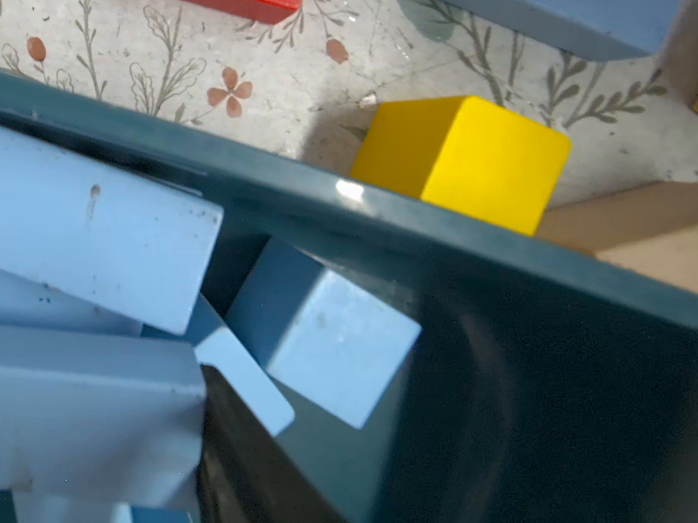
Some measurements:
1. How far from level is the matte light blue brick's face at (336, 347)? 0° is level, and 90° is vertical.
5 degrees.
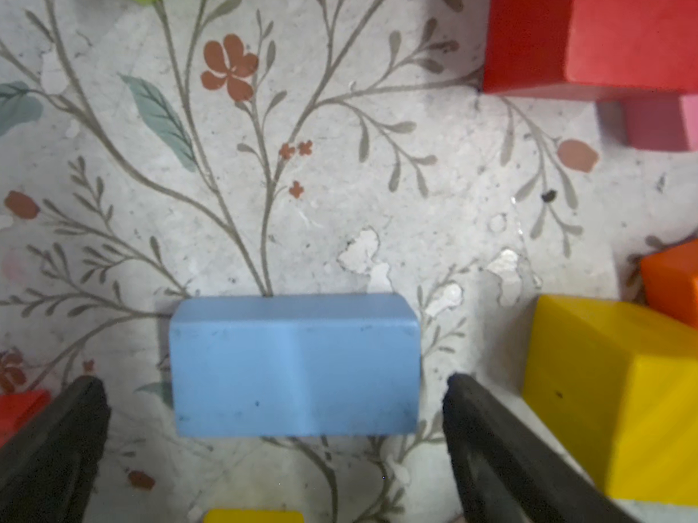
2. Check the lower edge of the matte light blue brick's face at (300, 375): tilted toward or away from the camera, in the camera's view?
Away from the camera.
